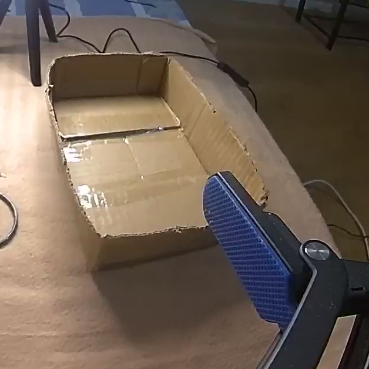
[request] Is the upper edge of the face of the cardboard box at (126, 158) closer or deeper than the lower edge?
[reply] Deeper
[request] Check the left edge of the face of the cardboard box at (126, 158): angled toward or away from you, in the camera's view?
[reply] Toward
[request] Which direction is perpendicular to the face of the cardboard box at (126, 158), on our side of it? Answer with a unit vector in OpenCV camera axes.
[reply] (0.28, -0.64, -0.72)
